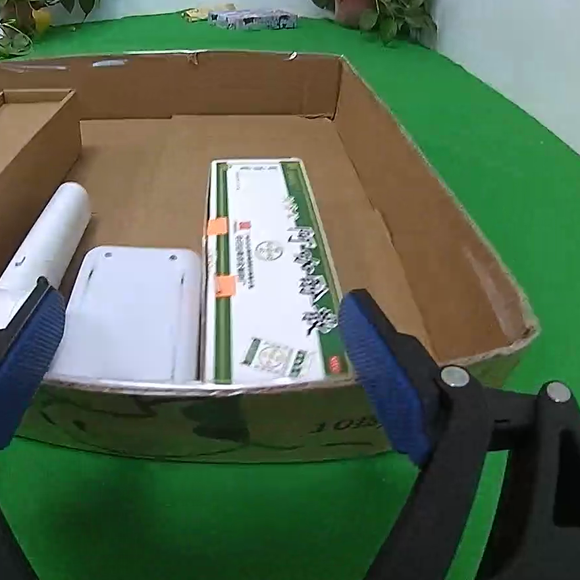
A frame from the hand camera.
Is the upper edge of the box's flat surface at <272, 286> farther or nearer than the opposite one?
Farther

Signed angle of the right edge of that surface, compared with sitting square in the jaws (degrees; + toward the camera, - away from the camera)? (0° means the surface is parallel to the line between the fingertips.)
4

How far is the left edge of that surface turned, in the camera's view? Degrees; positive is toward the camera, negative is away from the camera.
4

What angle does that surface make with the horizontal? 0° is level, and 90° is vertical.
3 degrees

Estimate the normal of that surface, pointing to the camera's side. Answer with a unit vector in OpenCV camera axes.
[0.09, -0.65, -0.76]

